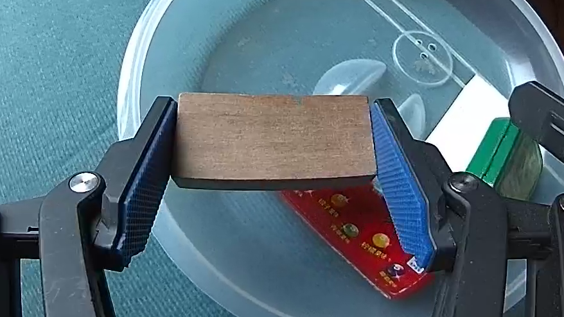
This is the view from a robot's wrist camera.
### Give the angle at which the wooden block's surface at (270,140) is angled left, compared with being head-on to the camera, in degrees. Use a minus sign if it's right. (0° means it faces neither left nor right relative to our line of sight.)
-3

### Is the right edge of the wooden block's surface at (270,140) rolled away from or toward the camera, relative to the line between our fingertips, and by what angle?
Away from the camera by 3°.

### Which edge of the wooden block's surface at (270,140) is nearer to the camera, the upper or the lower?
The lower edge.

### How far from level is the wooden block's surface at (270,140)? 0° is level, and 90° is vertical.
4°.

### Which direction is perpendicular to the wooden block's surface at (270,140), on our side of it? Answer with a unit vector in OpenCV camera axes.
[0.08, -0.25, -0.96]

